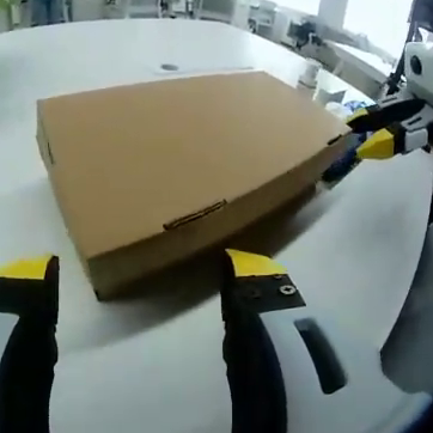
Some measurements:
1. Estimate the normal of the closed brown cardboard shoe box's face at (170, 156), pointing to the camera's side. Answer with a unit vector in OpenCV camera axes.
x=0.26, y=-0.59, z=-0.76
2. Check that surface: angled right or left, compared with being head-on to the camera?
right
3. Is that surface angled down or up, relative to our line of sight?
up
